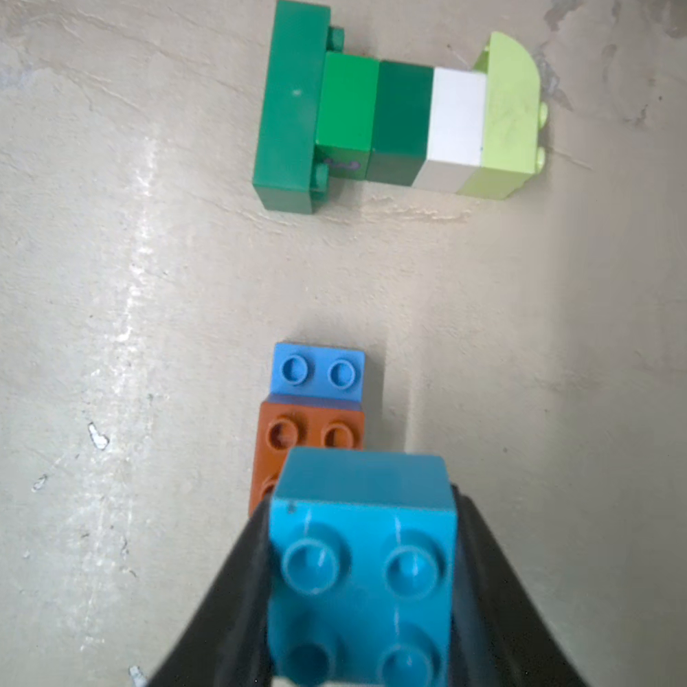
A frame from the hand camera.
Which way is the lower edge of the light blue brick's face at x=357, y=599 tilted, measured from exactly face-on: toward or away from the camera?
Away.
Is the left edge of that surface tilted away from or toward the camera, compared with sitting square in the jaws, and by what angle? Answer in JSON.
{"direction": "none", "degrees": 0}
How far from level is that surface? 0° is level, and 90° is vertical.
6°.
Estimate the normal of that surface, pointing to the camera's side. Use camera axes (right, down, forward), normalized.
x=-0.04, y=0.09, z=-0.99
